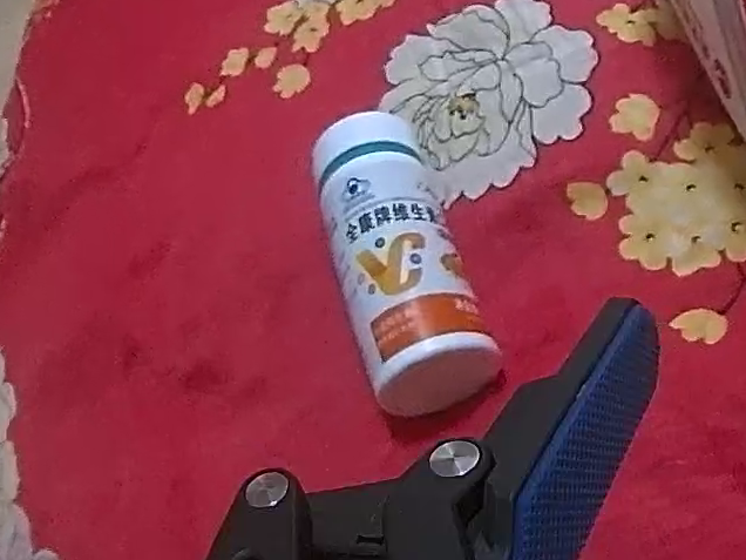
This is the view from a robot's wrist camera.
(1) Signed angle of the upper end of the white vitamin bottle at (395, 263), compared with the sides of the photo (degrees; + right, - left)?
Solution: -16
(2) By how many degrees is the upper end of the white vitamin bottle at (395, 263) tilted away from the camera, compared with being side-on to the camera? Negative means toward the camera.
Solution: 33
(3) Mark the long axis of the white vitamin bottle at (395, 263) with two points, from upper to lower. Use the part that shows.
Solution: (360, 112) and (444, 411)
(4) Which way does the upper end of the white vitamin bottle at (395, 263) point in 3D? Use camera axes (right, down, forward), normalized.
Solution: (-0.22, -0.83, 0.51)
